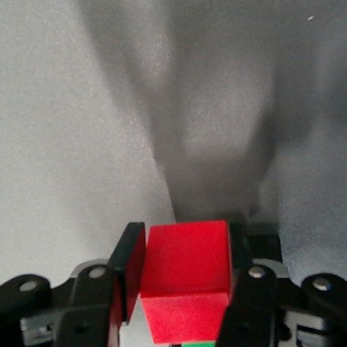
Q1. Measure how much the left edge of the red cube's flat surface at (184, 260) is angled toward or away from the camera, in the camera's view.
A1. Away by 6°

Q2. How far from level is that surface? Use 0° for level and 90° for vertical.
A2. 88°

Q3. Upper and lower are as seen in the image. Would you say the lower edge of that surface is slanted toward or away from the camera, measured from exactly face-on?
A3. Toward

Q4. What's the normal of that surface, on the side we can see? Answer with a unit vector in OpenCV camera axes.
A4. [-0.10, -0.75, -0.65]

